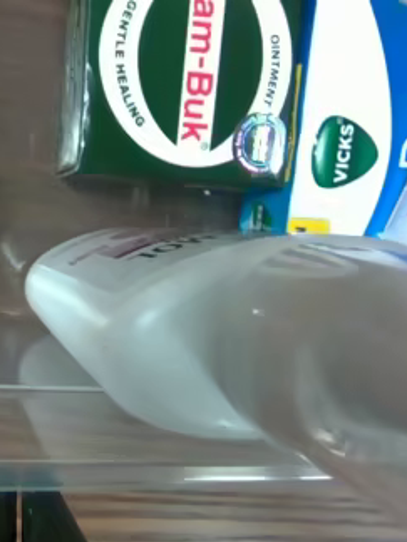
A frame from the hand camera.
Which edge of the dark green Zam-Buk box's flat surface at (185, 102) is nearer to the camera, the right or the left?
left
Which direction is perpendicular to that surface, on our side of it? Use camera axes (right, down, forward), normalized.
x=0.40, y=0.10, z=-0.91
